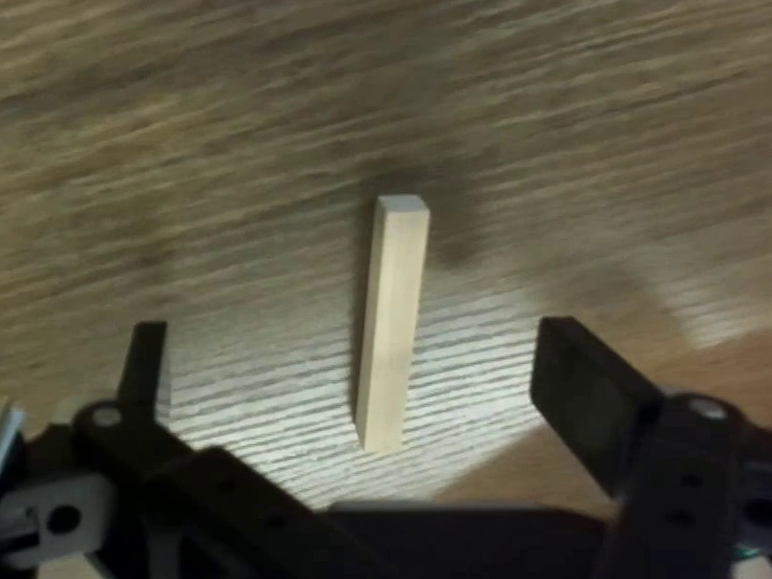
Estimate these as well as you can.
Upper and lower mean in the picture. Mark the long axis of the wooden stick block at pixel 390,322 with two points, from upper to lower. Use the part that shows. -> 406,194 and 375,452
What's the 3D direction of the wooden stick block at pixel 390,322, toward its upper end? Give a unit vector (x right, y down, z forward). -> x=0.10, y=-0.87, z=-0.48
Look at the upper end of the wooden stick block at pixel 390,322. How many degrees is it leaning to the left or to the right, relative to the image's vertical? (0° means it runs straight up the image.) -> 7° to the right
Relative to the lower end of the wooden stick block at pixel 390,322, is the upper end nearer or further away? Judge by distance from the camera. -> Nearer
